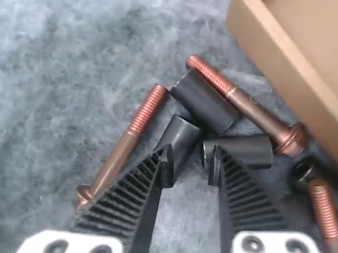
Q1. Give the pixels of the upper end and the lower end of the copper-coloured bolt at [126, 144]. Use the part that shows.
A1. [163, 87] and [83, 210]

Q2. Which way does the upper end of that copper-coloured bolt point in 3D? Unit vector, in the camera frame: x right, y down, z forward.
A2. [0.53, -0.85, 0.02]

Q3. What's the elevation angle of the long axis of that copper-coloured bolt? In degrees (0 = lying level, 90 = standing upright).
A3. 3 degrees

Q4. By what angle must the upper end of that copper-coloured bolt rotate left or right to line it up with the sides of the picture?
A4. turn it left by 33 degrees

